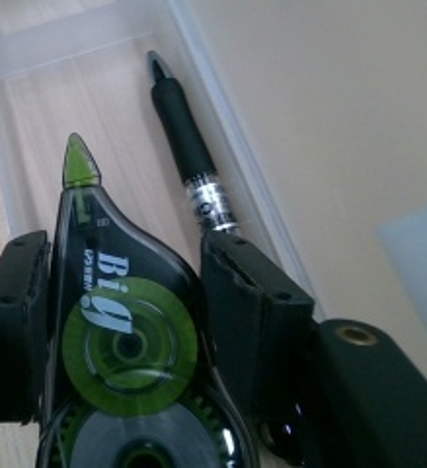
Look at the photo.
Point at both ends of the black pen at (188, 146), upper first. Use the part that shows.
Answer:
(151, 51) and (223, 237)
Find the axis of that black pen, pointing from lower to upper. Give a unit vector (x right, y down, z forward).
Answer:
x=-0.33, y=-0.91, z=0.23
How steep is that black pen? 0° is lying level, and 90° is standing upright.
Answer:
0 degrees
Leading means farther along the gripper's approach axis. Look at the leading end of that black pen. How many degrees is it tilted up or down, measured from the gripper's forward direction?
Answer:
Up by 53 degrees
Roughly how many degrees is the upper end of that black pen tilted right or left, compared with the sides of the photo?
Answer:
Left by 21 degrees
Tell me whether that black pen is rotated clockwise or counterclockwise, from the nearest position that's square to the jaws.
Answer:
Counterclockwise
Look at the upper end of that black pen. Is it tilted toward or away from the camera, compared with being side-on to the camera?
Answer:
Away
